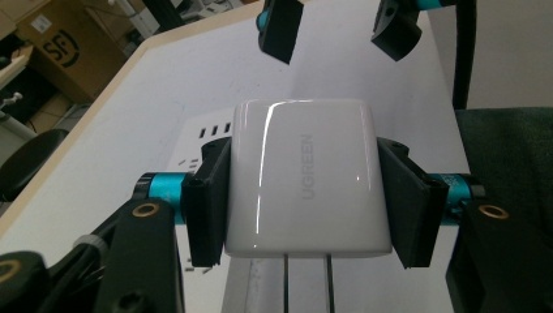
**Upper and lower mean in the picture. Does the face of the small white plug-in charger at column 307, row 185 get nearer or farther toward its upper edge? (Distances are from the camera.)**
Farther.

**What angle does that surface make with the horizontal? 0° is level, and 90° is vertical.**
24 deg.

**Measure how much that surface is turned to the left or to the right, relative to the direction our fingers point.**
To the left by 4 deg.

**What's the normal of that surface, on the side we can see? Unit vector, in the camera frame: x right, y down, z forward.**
[-0.06, -0.42, -0.91]

